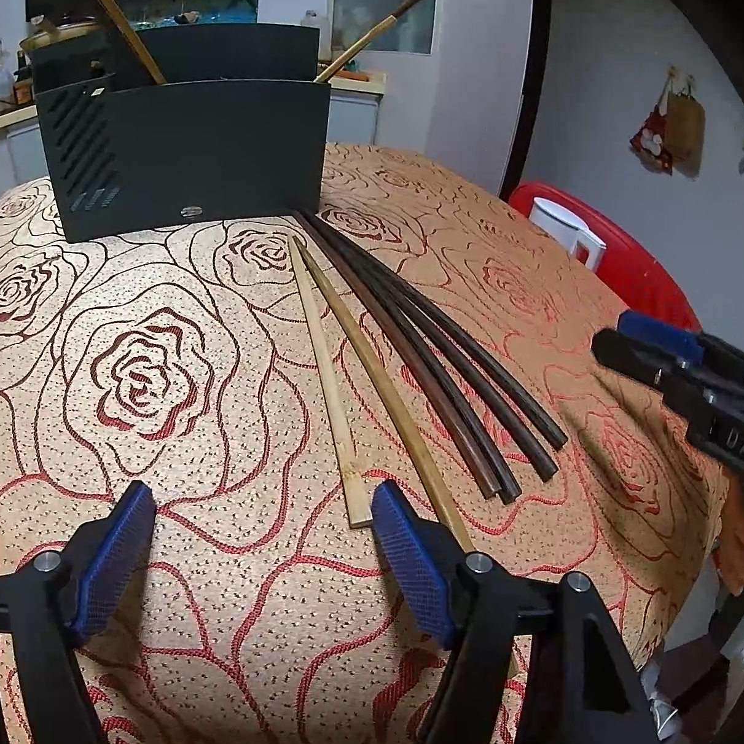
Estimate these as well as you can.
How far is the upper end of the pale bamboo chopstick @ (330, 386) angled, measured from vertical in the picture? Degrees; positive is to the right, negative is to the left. -14
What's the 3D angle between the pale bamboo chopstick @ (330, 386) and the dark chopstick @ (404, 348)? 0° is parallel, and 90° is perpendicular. 11 degrees
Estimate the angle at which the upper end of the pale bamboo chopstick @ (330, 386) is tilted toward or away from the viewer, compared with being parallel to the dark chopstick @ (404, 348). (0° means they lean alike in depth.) Away by 4 degrees
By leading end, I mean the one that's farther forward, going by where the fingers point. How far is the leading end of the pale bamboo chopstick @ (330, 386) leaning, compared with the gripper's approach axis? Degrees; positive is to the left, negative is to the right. 4
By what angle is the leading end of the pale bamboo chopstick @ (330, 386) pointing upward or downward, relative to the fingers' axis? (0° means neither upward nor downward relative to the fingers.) Up by 34 degrees
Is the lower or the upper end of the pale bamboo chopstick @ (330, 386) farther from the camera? Upper
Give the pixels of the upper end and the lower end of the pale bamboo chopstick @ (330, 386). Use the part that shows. (292, 245) and (360, 527)
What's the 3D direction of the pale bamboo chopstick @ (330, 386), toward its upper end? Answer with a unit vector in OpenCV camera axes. (-0.25, -0.72, 0.64)
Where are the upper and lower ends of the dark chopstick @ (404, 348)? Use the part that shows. (297, 213) and (495, 494)
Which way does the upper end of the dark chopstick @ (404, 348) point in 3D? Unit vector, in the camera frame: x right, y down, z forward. (-0.43, -0.71, 0.57)
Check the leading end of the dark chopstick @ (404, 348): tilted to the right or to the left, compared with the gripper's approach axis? Left
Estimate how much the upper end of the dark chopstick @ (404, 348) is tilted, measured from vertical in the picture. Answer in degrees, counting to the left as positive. 35
